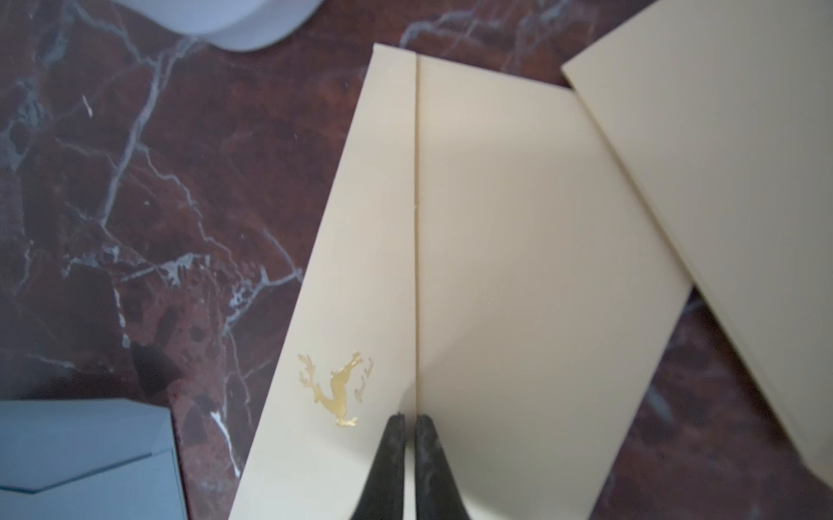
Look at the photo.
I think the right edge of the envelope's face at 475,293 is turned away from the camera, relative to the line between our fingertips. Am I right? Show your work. Normal (right, down, forward): [-0.25, -0.01, -0.97]
Line between the fingertips: [1.00, 0.01, 0.02]
Result: no
